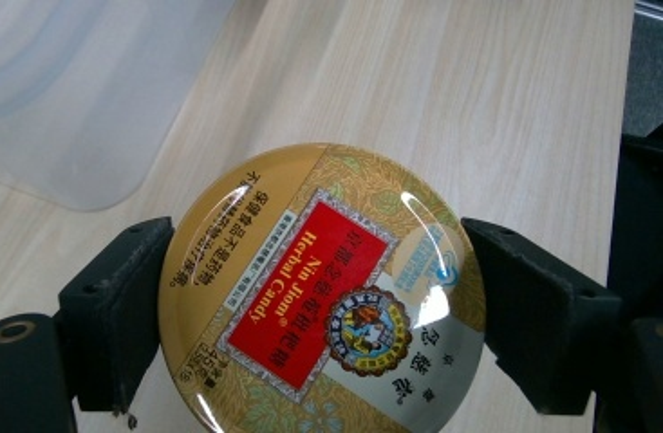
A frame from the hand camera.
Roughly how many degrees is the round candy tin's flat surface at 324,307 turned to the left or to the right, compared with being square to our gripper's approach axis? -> 1 deg right
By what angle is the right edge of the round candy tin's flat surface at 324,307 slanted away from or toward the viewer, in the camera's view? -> 7 deg away
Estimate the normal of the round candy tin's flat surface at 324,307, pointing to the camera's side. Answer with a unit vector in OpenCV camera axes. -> (0.14, -0.15, -0.98)
